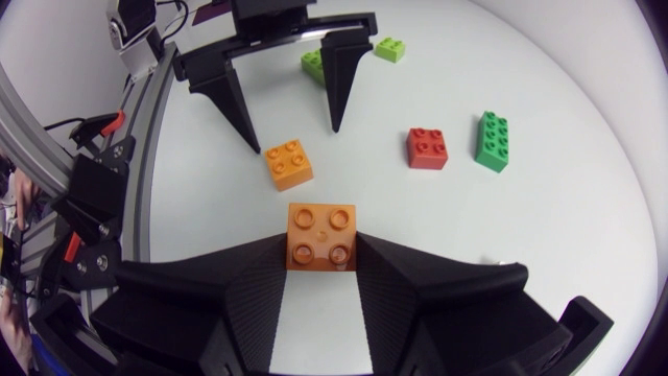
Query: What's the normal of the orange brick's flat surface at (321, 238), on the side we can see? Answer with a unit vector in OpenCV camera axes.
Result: [0.08, -0.35, -0.93]
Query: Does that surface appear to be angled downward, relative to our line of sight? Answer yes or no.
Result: no
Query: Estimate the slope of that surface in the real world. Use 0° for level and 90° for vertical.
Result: 10 degrees
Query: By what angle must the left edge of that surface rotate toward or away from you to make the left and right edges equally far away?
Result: turn it away from me by 2 degrees
